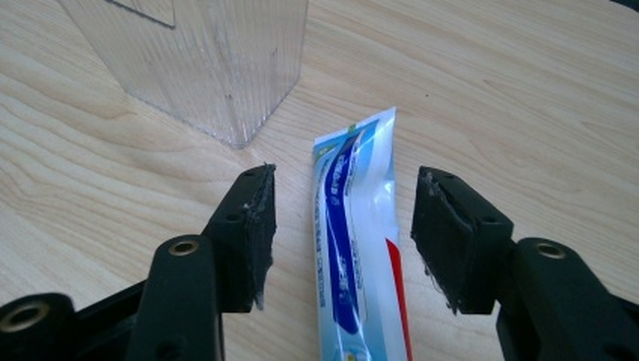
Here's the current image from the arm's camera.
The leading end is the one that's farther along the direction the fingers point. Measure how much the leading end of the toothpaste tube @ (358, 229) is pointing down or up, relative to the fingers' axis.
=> Up by 44 deg
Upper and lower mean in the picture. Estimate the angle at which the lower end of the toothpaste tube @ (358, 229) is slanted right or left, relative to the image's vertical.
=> Right by 5 deg
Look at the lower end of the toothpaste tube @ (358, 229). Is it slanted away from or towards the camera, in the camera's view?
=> Towards
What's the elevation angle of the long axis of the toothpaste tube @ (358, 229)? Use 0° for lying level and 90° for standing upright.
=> 1 deg
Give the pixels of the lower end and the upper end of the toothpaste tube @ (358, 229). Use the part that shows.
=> (369, 360) and (348, 112)
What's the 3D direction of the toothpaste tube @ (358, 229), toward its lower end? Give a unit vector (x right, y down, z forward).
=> x=0.02, y=0.88, z=-0.48
